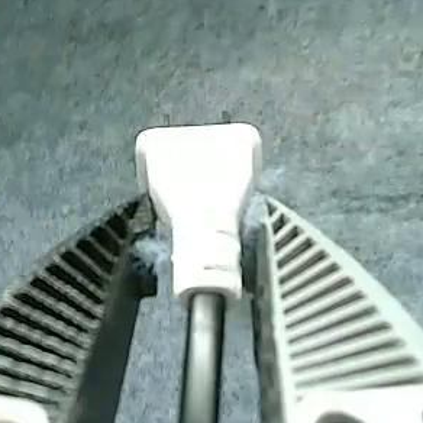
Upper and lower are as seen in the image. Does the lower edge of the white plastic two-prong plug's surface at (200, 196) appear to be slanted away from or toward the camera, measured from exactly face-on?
toward the camera
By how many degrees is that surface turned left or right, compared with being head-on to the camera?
6° left
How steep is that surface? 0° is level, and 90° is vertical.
31°
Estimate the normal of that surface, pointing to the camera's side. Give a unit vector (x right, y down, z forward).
[-0.07, -0.52, -0.85]
